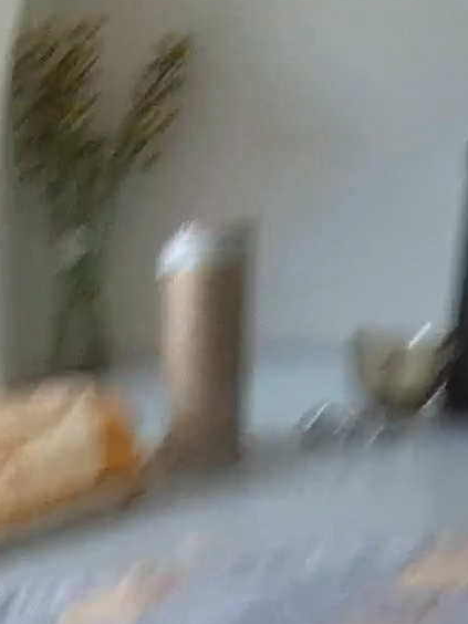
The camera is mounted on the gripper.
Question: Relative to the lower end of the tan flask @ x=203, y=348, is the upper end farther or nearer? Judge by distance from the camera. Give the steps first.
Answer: Ends: upper x=204, y=222; lower x=209, y=475
Axis, lower to upper (right, down, forward): x=-0.04, y=-0.99, z=-0.10
Result: nearer

